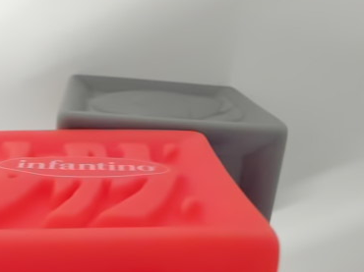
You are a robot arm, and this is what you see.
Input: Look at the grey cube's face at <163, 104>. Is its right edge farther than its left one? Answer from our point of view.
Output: Yes
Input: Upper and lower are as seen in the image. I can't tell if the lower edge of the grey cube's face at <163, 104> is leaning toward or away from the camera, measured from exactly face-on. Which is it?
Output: Toward
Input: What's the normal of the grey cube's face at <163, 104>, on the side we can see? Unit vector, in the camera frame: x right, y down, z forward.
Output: [0.09, -0.96, -0.24]
